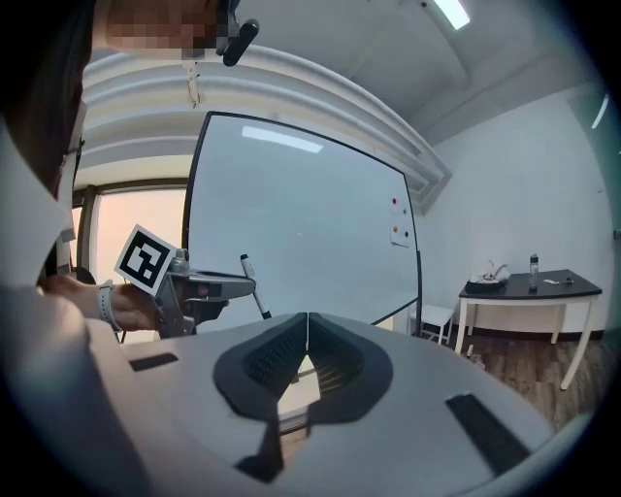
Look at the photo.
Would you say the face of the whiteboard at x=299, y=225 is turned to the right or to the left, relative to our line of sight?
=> Right
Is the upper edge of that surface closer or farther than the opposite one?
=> Farther
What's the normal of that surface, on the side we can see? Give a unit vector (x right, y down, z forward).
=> x=0.45, y=-0.08, z=-0.89
